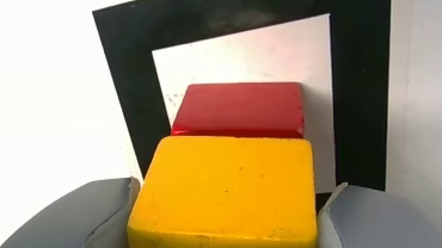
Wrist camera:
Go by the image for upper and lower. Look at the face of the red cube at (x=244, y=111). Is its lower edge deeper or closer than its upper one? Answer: closer
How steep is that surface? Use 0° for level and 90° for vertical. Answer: 90 degrees
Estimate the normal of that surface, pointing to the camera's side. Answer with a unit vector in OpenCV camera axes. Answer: [-0.02, -0.90, -0.43]
